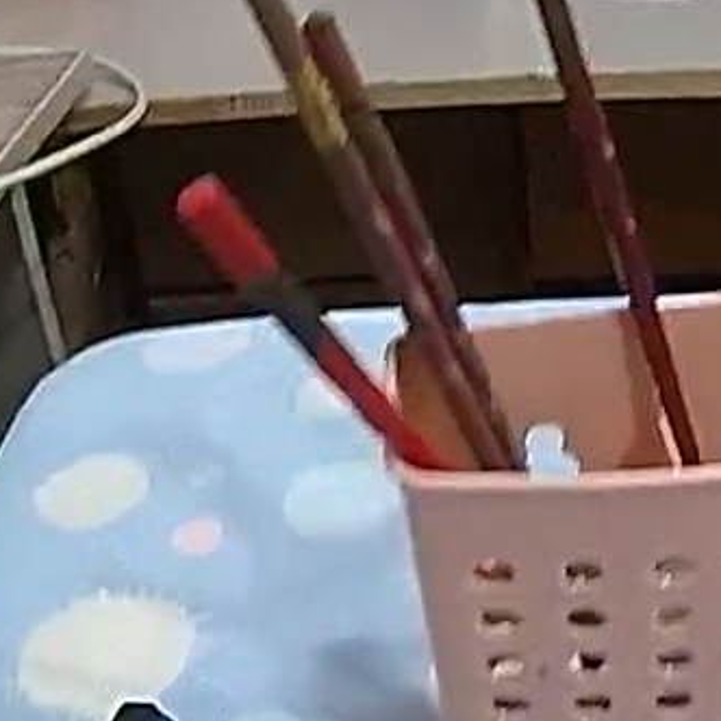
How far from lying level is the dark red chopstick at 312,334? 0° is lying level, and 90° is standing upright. 64 degrees
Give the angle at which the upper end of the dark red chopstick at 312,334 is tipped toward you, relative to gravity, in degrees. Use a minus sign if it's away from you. 14
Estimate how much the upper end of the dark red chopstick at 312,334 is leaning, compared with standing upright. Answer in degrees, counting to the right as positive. -23
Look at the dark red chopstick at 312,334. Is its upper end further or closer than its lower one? closer
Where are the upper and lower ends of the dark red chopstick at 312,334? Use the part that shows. 184,186 and 441,481
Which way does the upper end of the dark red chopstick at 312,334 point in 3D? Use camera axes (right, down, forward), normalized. (-0.48, -0.56, -0.68)
